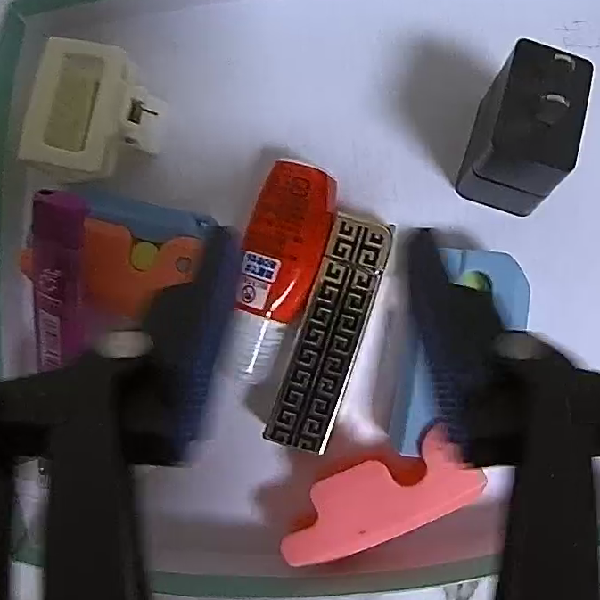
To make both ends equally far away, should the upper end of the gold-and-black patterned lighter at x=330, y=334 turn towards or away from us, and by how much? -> turn it away from us by 4°
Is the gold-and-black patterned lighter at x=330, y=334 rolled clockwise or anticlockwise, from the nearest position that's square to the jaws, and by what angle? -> clockwise by 21°
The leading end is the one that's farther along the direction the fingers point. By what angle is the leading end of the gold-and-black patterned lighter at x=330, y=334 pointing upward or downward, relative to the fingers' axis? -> upward by 54°
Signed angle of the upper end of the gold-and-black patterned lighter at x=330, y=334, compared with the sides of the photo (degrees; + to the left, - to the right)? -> -18
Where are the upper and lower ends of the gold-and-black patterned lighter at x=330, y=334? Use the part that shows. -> x=366, y=218 and x=291, y=448
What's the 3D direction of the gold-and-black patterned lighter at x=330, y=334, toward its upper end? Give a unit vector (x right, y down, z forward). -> (0.31, -0.95, -0.01)
